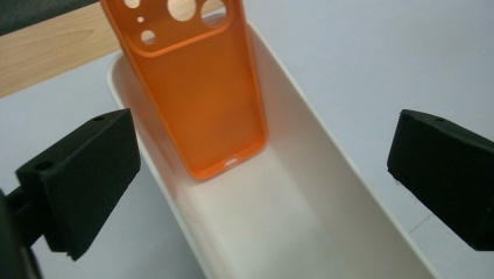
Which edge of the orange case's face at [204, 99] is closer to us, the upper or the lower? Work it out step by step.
Normal (right, down, forward): [0.41, 0.53, -0.74]
Result: The upper edge.
